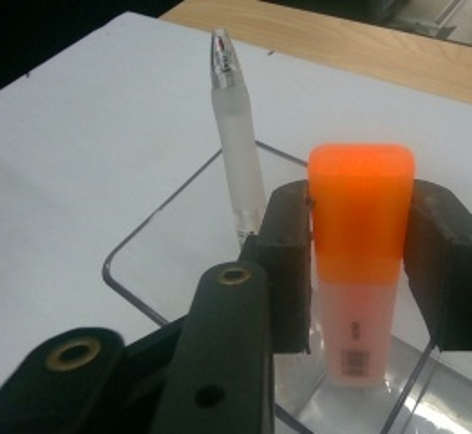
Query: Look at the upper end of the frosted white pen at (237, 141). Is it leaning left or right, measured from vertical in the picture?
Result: left
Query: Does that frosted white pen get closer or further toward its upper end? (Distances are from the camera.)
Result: closer
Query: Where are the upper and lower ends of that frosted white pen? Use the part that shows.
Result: (218, 29) and (255, 242)
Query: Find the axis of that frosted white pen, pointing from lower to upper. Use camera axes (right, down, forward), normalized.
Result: [-0.17, -0.93, -0.32]
